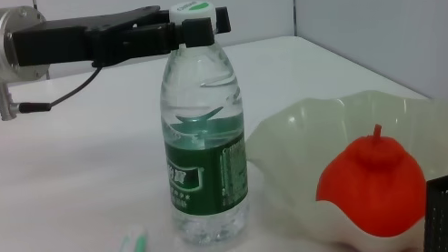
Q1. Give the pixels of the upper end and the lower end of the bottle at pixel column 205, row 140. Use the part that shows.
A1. column 198, row 43 and column 211, row 243

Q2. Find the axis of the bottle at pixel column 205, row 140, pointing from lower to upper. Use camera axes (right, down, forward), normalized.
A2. [-0.07, -0.95, -0.30]

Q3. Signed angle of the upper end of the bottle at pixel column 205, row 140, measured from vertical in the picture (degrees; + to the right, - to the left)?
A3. -4

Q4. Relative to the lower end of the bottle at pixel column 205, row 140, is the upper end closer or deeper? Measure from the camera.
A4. closer

